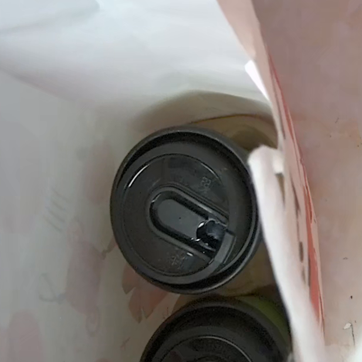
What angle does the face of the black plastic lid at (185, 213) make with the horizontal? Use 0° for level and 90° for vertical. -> 8°
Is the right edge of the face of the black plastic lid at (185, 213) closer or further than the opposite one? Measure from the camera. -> closer
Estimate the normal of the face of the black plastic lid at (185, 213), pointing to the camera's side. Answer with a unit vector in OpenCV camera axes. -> (-0.43, 0.05, -0.90)
